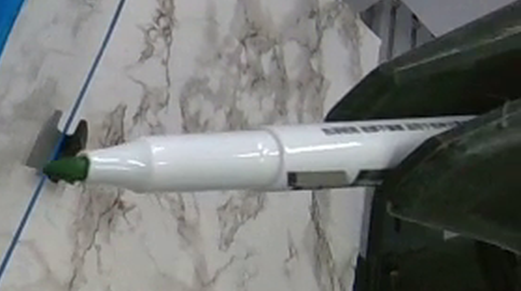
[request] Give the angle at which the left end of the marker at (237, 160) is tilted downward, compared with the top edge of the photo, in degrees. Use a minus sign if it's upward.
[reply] 4
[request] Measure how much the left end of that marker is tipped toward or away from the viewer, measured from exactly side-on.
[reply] 40 degrees toward
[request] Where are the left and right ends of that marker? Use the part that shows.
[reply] (43, 174) and (472, 144)
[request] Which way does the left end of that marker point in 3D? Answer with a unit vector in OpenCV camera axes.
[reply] [-0.78, 0.02, -0.62]
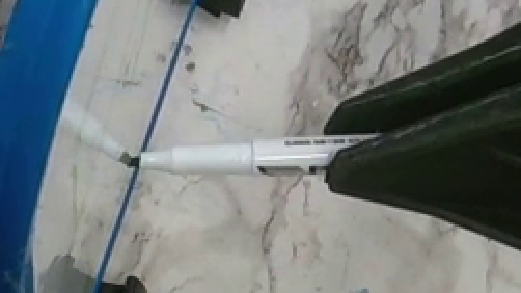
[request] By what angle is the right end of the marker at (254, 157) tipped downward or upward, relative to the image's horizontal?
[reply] 4 degrees up
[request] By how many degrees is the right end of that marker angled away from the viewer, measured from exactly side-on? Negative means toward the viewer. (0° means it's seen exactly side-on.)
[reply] 1
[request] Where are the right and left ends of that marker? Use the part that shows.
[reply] (375, 148) and (140, 165)
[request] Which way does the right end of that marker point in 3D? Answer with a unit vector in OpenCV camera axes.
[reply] [1.00, -0.06, 0.03]
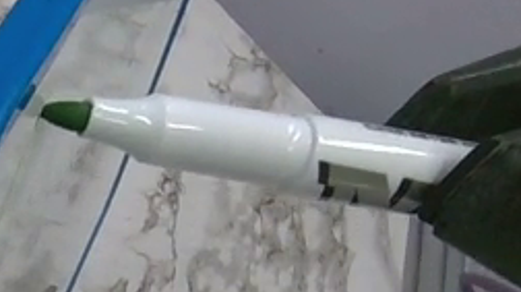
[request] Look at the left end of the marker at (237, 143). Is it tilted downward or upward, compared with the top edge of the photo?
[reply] up
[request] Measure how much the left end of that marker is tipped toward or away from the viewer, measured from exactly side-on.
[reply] 31 degrees toward
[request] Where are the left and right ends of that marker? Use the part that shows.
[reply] (43, 107) and (456, 184)
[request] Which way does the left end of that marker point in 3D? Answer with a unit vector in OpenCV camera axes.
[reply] [-0.83, -0.22, -0.51]
